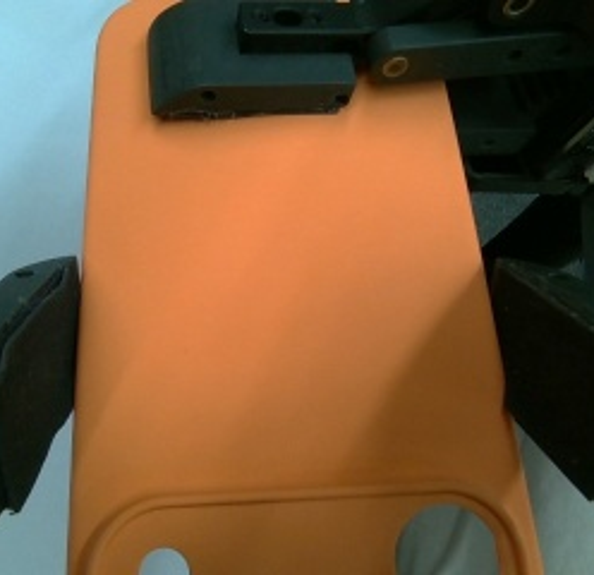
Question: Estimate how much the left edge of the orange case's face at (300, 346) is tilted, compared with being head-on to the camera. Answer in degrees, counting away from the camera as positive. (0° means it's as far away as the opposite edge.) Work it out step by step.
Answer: Normal (right, down, forward): x=0.09, y=-0.27, z=-0.96
Result: -5

